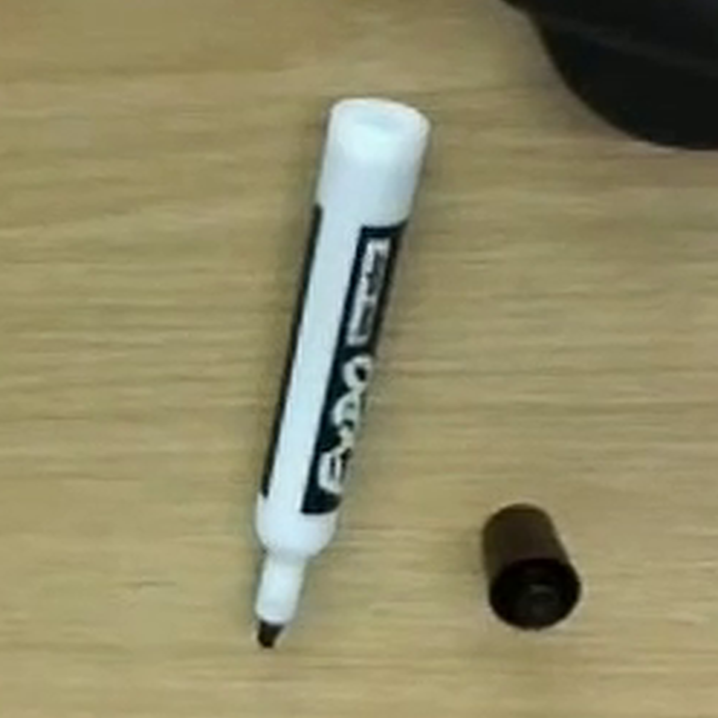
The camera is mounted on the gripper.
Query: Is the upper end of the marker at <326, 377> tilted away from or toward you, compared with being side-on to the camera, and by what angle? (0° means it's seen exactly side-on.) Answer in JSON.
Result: {"direction": "toward", "degrees": 25}
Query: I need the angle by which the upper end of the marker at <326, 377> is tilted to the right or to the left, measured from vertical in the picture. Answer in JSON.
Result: {"direction": "right", "degrees": 13}
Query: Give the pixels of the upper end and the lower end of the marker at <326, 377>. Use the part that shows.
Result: <388, 100> and <266, 644>
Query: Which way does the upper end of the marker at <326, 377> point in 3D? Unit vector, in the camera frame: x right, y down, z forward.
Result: (0.20, -0.89, -0.40)
